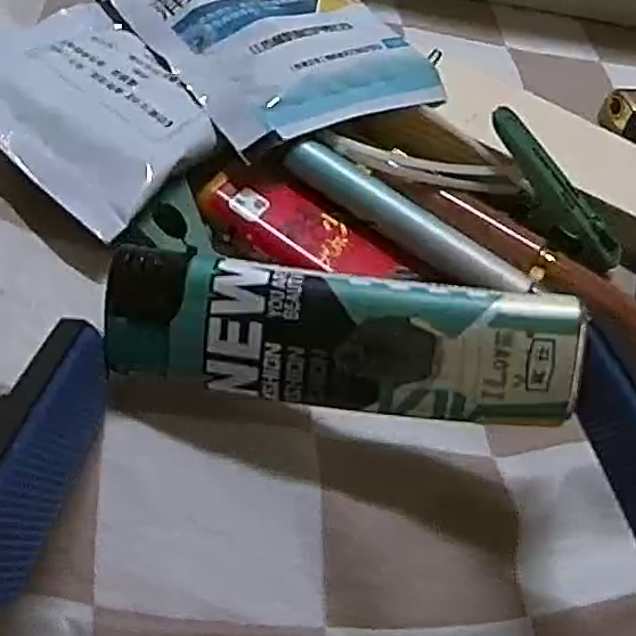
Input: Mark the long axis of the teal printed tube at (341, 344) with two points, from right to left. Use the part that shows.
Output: (580, 376) and (104, 297)
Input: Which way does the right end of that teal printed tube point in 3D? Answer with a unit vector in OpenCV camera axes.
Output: (0.98, 0.17, -0.11)
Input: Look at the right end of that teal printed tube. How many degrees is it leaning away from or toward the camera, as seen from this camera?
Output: Toward the camera by 4°
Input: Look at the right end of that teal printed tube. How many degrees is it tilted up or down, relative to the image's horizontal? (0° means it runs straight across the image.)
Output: Down by 9°
